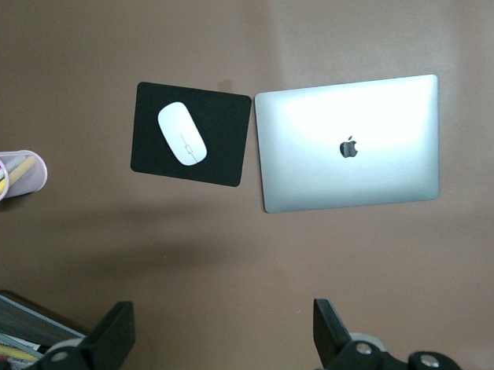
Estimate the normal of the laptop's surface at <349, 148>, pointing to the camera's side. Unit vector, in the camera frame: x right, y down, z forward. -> (-0.06, 0.13, -0.99)
